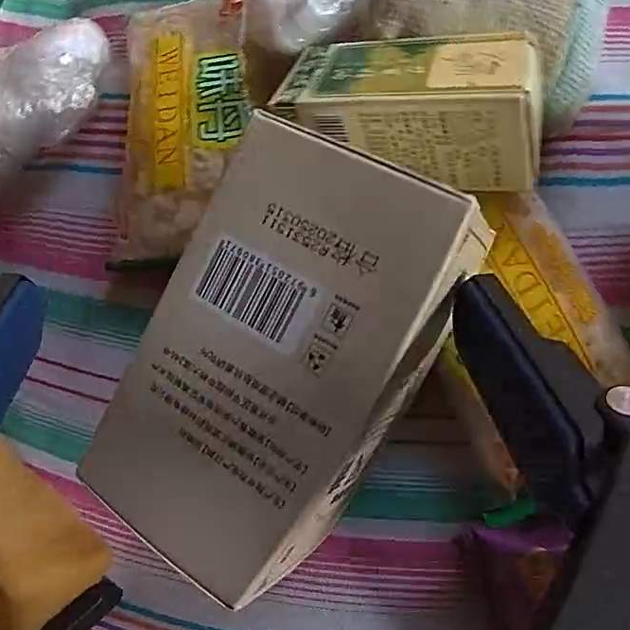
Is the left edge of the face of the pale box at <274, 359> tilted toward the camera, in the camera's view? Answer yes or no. no
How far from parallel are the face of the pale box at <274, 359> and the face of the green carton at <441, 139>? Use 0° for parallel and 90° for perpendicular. 54°
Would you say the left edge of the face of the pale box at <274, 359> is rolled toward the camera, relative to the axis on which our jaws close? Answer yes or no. no
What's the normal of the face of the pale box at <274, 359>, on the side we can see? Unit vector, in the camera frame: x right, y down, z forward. x=-0.38, y=-0.02, z=-0.93
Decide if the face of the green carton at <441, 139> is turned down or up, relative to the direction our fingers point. down
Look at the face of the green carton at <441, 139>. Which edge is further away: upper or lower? the lower edge
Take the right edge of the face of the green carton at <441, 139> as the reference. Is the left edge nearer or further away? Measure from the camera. further away
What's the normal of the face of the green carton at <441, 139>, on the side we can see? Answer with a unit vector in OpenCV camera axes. x=-0.36, y=0.78, z=-0.51
